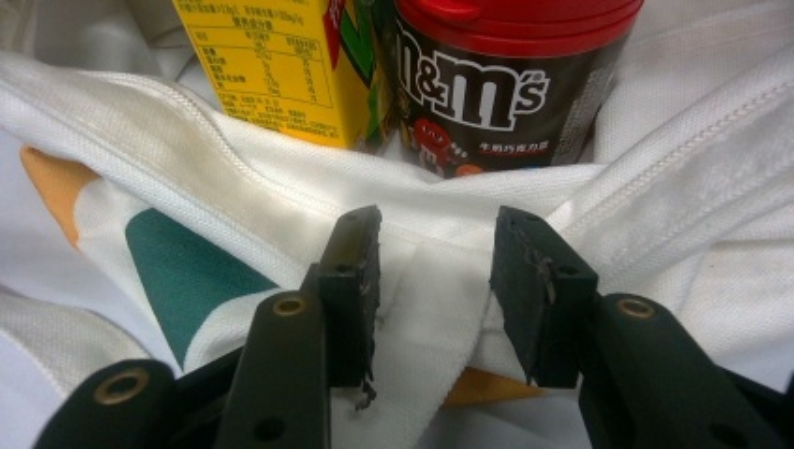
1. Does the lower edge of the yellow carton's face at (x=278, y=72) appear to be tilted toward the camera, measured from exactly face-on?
no
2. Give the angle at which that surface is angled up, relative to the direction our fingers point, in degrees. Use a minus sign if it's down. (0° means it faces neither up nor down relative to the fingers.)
-33
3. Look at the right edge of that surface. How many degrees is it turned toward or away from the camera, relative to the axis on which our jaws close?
15 degrees toward
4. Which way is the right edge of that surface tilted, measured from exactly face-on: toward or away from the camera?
toward
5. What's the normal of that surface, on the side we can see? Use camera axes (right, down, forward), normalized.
x=-0.27, y=0.74, z=-0.61
